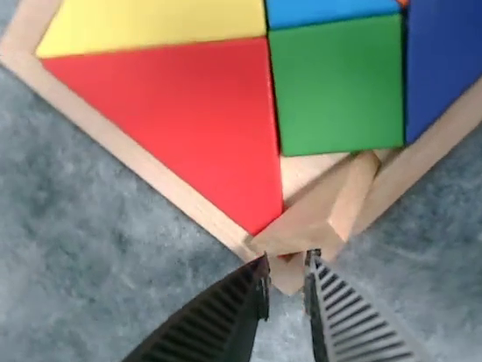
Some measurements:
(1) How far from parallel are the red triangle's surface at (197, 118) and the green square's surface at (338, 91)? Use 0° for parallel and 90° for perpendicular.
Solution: 1°
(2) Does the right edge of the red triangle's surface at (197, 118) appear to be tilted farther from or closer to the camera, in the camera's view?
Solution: closer to the camera
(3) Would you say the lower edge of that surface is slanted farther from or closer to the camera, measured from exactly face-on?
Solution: farther from the camera
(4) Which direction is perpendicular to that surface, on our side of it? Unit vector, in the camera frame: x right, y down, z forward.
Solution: x=-0.22, y=0.29, z=-0.93
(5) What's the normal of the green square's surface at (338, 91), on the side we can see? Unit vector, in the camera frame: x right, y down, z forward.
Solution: x=-0.21, y=0.28, z=-0.94
